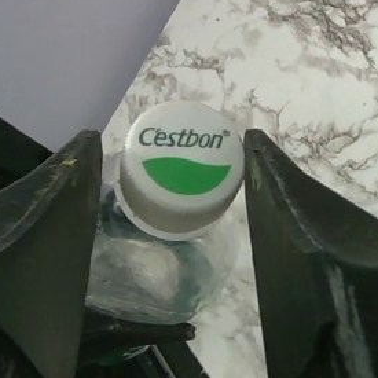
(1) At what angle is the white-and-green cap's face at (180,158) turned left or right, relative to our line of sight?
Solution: 11° right
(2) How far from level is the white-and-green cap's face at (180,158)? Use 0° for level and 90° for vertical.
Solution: 60°
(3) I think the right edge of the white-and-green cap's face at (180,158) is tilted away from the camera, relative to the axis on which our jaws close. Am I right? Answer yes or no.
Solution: Yes
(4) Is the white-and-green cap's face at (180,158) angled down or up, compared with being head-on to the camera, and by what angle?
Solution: 19° up
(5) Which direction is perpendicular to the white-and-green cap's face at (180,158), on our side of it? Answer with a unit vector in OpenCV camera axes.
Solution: [0.19, -0.27, -0.94]
